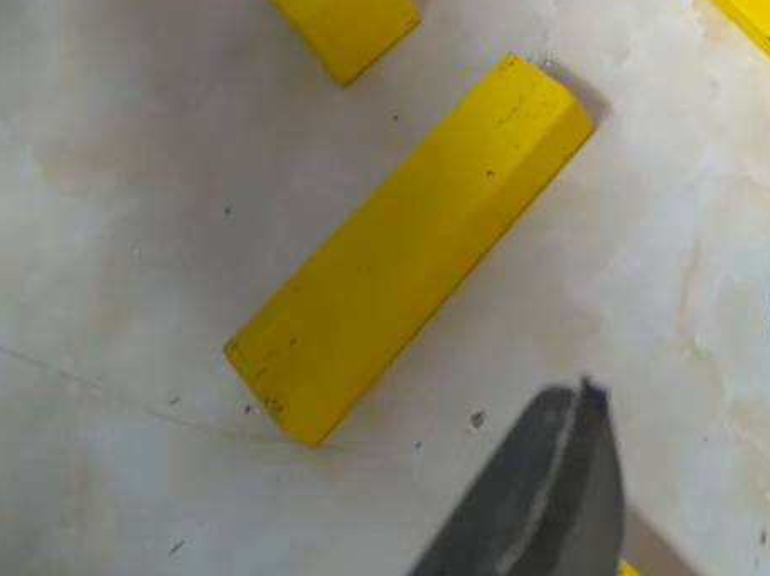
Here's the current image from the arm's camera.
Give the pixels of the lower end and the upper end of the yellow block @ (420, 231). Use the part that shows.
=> (261, 406) and (556, 80)
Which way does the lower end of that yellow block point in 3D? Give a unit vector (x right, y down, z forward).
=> (-0.69, 0.72, -0.01)
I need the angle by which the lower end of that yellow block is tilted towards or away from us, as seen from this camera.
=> 3° towards
